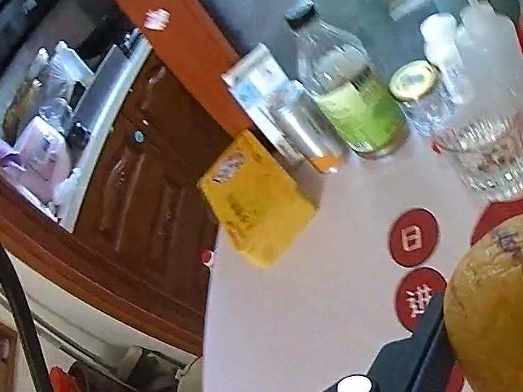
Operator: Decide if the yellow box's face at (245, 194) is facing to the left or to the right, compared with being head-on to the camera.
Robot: To the left
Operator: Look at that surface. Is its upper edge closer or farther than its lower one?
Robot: Farther
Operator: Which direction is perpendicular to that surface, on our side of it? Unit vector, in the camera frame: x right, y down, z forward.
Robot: (-0.63, -0.52, -0.58)
